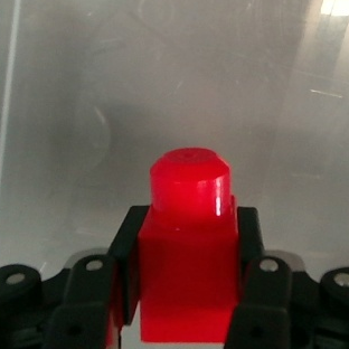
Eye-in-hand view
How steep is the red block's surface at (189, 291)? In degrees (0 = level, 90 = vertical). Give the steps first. Normal (right, down, forward): x=-0.18, y=0.20, z=-0.96
Up: x=-0.07, y=0.39, z=-0.92
Result: 13°
